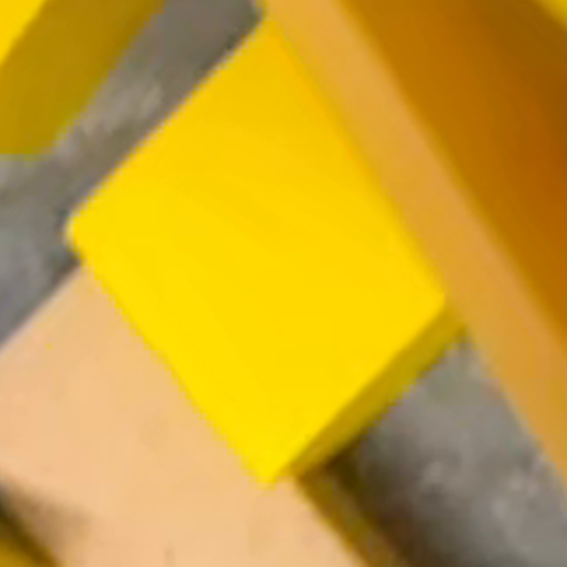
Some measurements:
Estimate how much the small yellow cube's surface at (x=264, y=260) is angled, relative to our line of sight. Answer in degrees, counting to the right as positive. -12
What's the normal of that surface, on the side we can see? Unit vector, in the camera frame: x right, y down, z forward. [-0.20, 0.04, -0.98]
